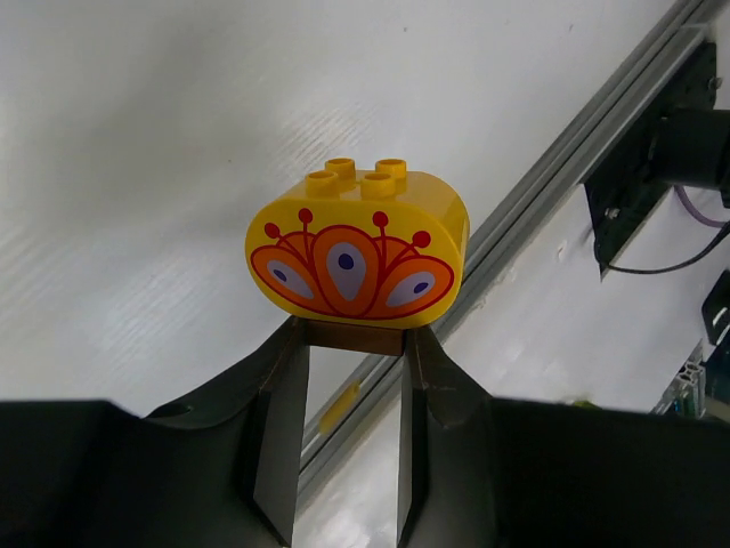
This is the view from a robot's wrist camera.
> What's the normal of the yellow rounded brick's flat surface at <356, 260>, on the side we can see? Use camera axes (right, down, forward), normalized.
(-0.22, 0.55, -0.80)
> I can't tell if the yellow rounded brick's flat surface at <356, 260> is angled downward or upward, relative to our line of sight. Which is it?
Down
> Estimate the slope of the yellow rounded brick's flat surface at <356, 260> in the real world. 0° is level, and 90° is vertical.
49°
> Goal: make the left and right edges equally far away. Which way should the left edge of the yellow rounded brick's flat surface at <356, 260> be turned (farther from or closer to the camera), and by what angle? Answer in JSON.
{"turn": "closer", "degrees": 16}
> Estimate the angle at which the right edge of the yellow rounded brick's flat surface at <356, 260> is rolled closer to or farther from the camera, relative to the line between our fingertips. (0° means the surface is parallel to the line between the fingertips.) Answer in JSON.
{"direction": "closer", "degrees": 12}
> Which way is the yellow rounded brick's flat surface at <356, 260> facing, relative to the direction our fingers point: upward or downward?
Up
